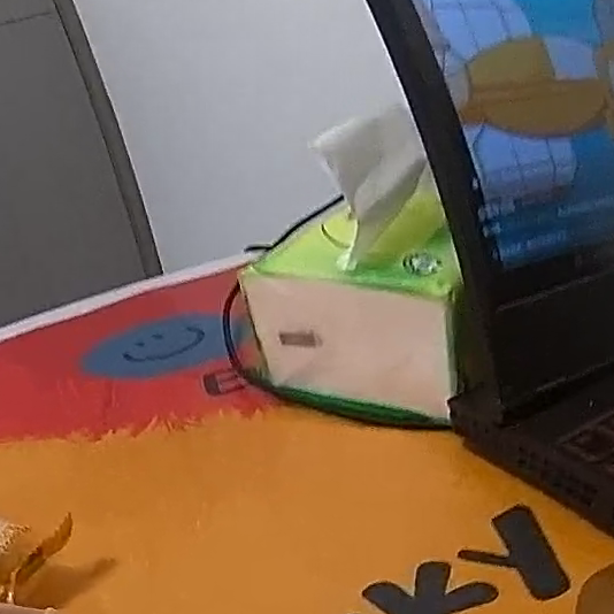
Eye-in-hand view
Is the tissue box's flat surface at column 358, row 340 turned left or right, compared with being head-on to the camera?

Left

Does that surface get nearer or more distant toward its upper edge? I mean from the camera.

Nearer

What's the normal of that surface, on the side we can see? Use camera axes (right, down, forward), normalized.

(-0.48, 0.35, -0.81)

